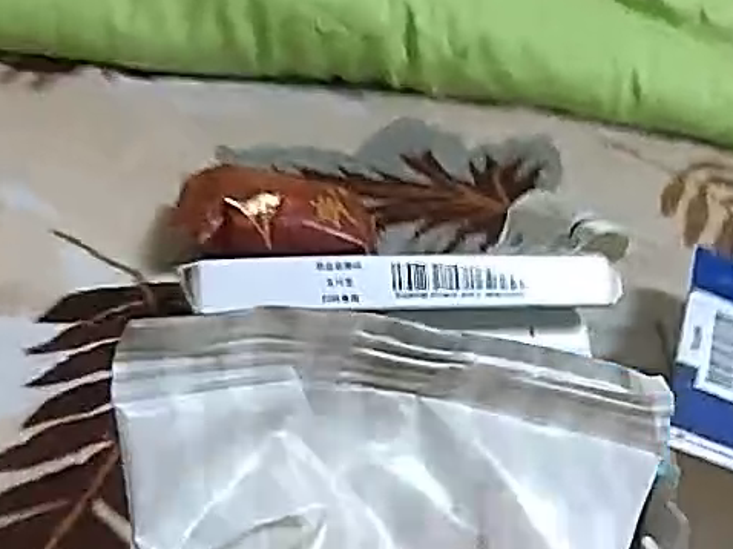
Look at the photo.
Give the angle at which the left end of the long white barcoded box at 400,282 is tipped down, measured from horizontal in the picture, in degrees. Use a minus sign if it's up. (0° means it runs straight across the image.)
0

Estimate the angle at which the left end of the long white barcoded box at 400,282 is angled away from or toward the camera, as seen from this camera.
16° toward

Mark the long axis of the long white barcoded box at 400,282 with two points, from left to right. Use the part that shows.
180,289 and 620,285

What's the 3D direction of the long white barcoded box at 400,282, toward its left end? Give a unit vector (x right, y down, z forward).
(-0.97, 0.01, -0.23)

